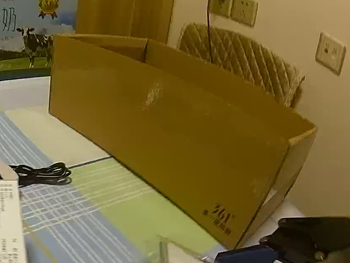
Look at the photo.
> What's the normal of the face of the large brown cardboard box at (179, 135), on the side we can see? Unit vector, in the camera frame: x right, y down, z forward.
x=-0.56, y=0.16, z=-0.81
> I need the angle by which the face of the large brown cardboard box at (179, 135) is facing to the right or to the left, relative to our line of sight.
left by 34 degrees
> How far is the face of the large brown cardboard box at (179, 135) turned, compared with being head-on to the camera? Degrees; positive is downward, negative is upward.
12
